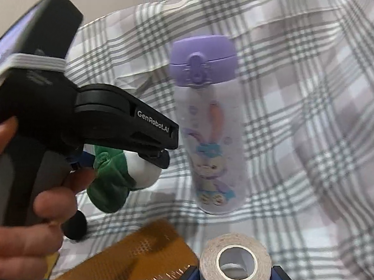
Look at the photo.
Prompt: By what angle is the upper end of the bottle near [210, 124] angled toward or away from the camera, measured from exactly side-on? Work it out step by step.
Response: Ends: upper [201, 35]; lower [221, 214]
Axis, lower to upper (right, down, forward): [-0.17, -0.88, -0.44]
Result: toward the camera by 27°

